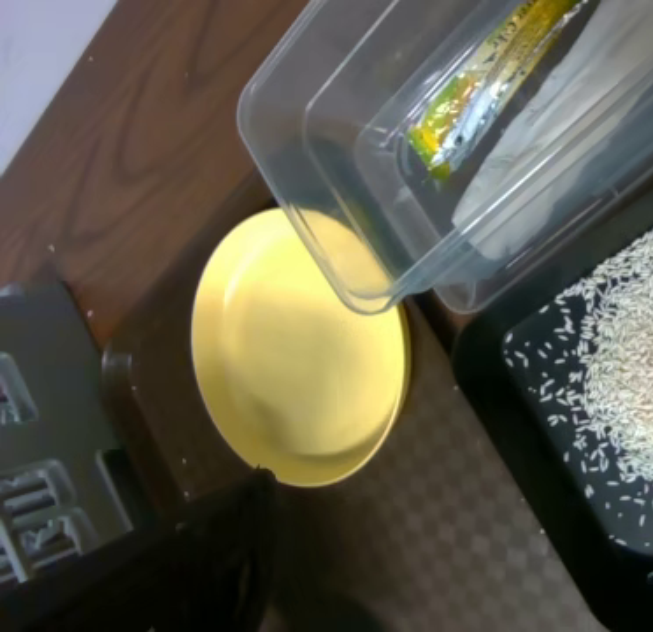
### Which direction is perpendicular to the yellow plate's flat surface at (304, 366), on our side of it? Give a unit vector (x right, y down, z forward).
[-0.68, 0.07, -0.73]

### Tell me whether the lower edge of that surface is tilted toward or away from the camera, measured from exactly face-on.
Away.

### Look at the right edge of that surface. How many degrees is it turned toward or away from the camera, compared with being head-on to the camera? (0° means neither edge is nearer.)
Toward by 45 degrees.

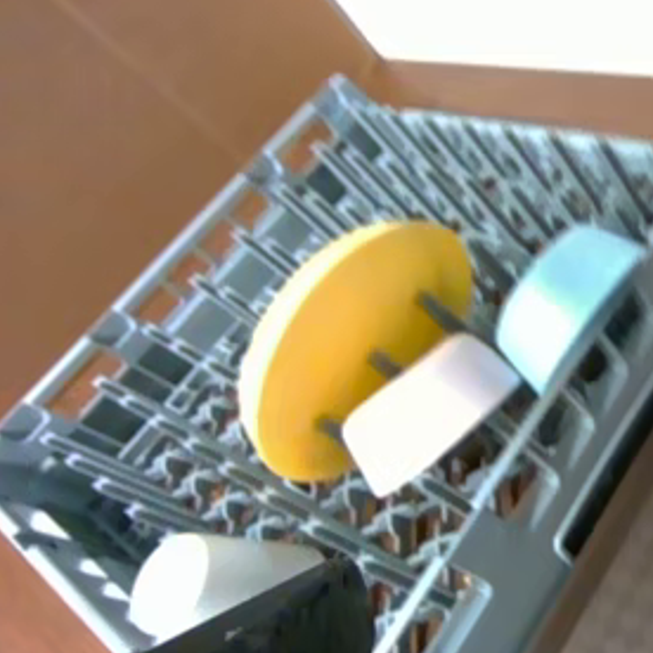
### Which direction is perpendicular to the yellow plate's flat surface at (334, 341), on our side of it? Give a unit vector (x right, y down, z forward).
[0.65, 0.43, -0.62]

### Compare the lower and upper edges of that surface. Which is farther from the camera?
Lower.

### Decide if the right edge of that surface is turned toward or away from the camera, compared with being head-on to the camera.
Away.

